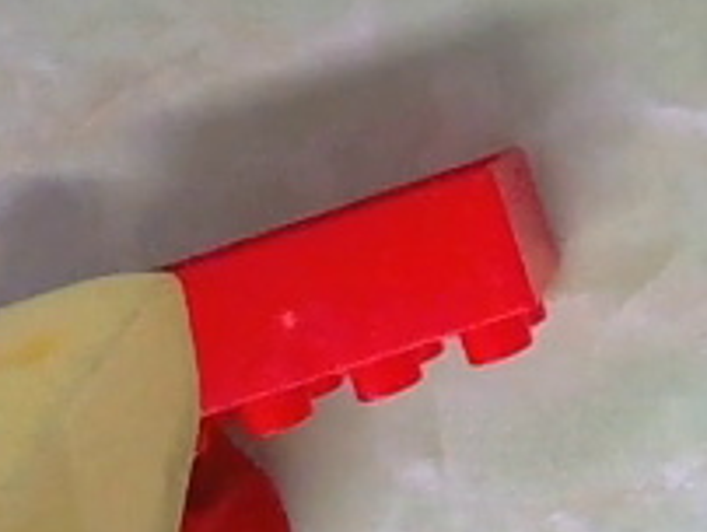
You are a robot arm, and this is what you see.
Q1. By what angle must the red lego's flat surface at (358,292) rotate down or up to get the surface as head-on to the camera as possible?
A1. Turn it up by 12°.

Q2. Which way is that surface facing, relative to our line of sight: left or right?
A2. Left.

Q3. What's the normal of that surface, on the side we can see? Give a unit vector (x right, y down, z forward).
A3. x=-0.24, y=0.18, z=-0.95

